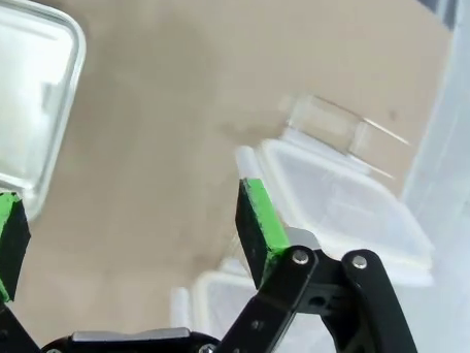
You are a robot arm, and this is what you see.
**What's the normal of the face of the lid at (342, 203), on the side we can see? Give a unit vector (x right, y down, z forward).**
(0.46, -0.78, -0.43)

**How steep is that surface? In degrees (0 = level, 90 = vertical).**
73 deg

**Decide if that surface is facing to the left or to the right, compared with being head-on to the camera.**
To the right

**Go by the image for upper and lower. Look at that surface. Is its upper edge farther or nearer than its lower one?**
Farther

